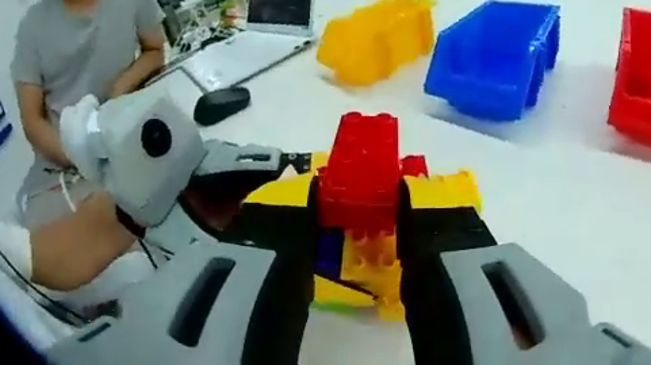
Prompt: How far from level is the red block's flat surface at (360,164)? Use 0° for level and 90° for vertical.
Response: 14°

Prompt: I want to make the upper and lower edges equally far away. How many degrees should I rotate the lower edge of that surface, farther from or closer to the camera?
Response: turn it 44° farther from the camera

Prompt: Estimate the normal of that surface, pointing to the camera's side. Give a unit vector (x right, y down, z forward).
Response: [-0.05, -0.65, -0.76]

